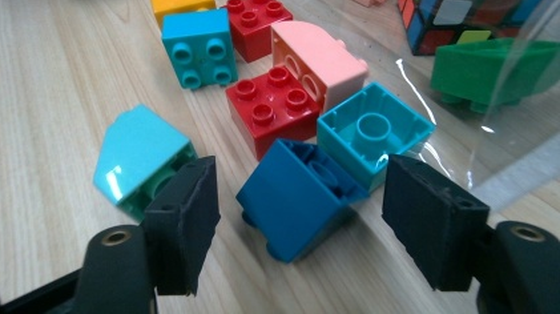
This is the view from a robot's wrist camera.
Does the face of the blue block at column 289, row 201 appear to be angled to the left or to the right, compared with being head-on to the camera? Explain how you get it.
Normal (right, down, forward): x=-0.56, y=-0.06, z=-0.83
Result: left
